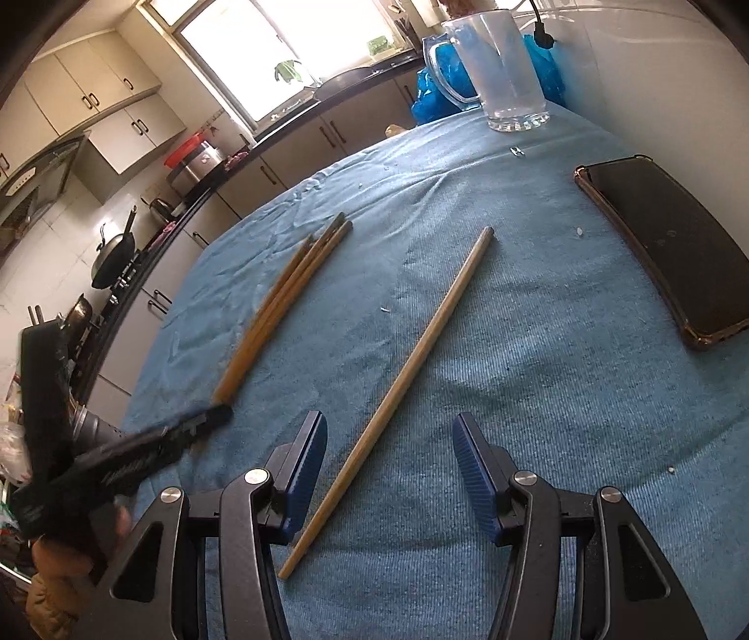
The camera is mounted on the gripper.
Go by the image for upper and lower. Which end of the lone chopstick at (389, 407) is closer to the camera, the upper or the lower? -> Lower
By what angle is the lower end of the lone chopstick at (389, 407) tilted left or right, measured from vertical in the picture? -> Left by 31°
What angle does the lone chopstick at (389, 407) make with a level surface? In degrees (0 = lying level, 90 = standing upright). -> 0°
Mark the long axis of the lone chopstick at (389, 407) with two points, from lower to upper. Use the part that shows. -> (279, 579) and (490, 226)
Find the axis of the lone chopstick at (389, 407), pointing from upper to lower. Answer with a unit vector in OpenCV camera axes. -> (-0.52, 0.79, -0.31)
